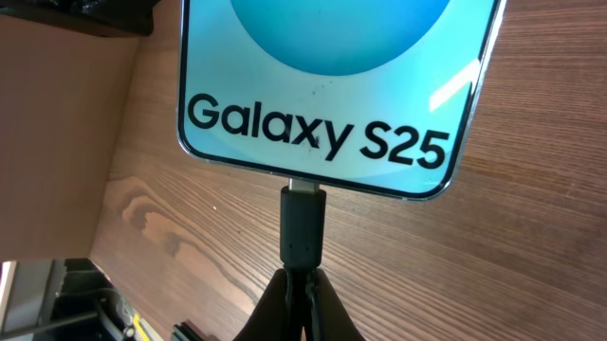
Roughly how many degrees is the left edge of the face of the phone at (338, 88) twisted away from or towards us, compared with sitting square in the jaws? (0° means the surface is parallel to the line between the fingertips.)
away by 10 degrees
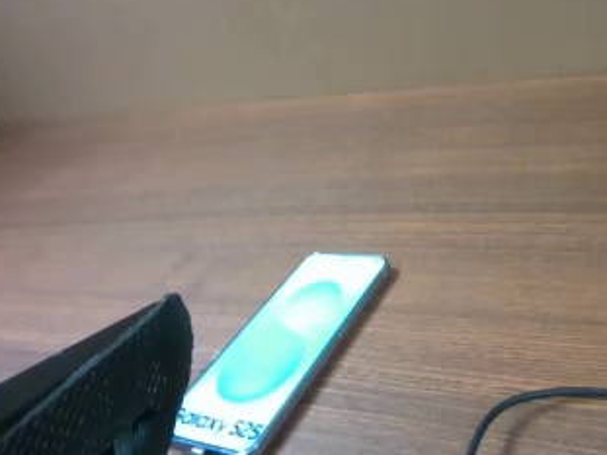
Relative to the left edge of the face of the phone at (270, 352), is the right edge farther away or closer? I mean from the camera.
closer
